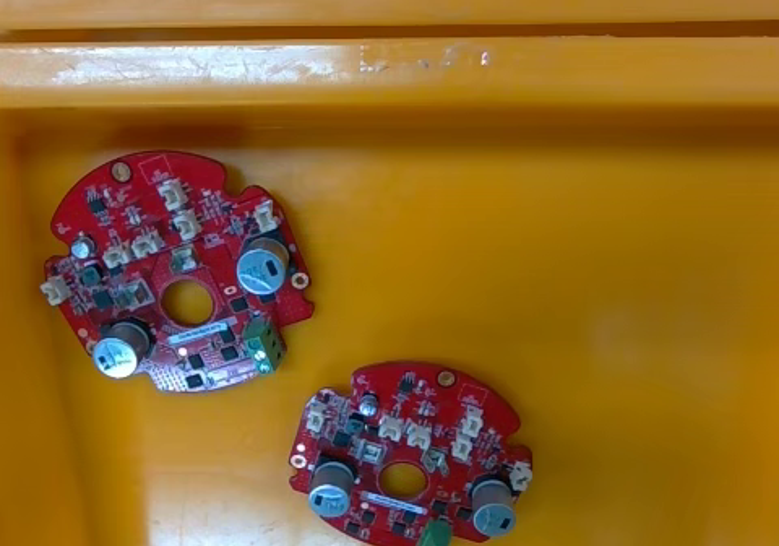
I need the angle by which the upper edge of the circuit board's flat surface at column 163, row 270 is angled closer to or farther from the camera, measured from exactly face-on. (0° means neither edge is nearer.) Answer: 21 degrees closer
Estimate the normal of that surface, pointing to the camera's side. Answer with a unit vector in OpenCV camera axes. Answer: x=0.04, y=0.35, z=-0.94
